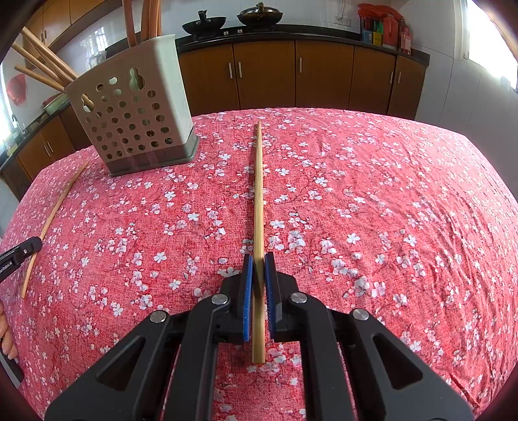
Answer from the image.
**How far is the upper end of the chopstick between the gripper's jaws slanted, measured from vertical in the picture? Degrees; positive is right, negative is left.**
0

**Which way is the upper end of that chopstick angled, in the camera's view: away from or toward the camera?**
Away

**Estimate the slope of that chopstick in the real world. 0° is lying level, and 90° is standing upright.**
1°

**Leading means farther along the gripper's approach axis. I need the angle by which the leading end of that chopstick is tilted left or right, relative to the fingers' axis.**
0°

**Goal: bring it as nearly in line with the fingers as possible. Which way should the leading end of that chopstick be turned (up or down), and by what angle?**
Turn it 36° down

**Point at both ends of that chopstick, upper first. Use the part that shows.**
(259, 120) and (258, 363)

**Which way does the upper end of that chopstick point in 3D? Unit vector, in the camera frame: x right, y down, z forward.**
(0.00, -0.77, 0.63)

